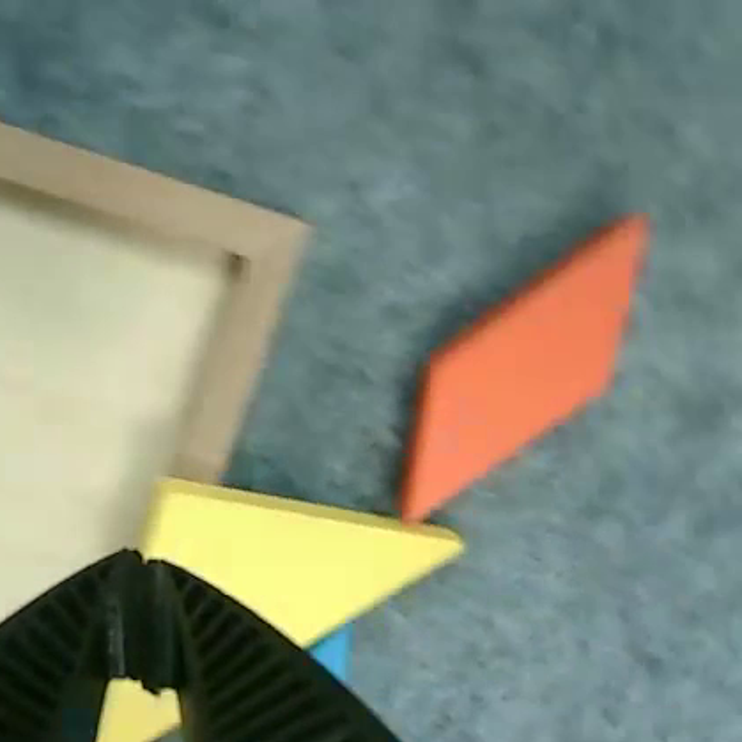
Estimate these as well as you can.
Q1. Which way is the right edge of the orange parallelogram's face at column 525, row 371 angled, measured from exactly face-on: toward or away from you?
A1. Away

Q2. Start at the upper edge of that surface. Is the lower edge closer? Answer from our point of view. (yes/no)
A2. No

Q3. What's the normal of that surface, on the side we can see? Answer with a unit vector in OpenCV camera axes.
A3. [0.21, 0.18, -0.96]

